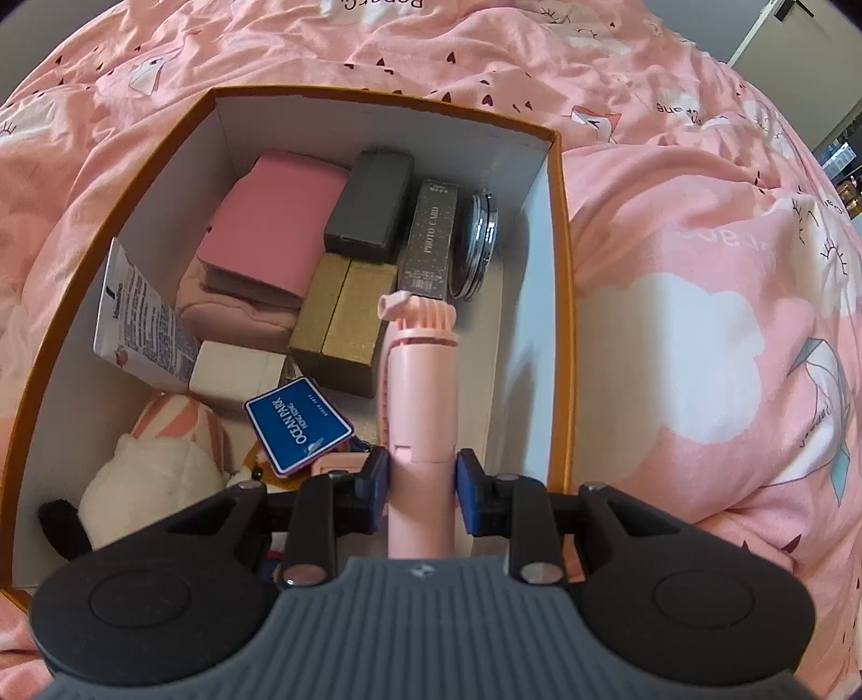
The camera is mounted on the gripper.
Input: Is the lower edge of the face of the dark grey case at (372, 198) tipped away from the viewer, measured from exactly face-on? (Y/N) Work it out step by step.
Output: Normal (right, down, forward): (0.08, -0.33, -0.94)
Result: N
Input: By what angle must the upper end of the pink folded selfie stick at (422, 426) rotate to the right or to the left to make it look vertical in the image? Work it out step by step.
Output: Ends: upper (423, 293); lower (421, 558)
Result: 0°.
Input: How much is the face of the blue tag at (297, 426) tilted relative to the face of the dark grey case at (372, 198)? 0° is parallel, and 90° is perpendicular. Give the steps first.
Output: Normal (right, down, forward): (0.00, -0.71, -0.70)
Other normal: (0.08, -0.33, -0.94)
Result: 26°.
